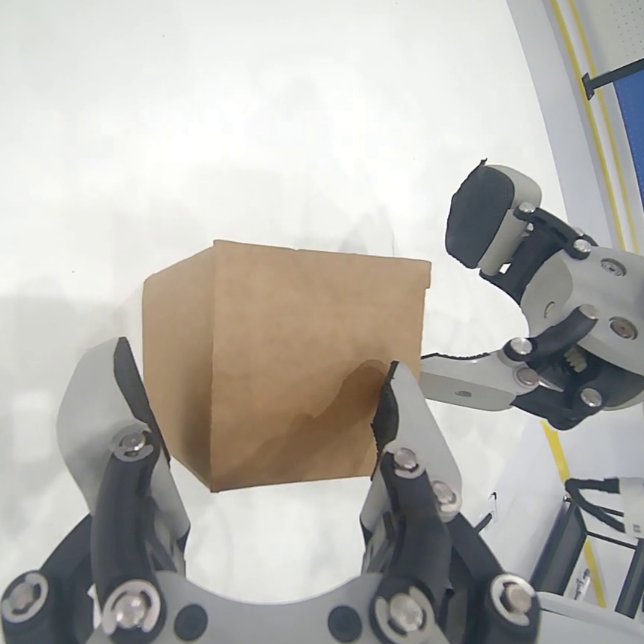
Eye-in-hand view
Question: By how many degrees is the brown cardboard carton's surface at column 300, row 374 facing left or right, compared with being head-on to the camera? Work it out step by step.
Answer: Normal (right, down, forward): (0.46, 0.05, -0.89)
Result: Right by 24°.

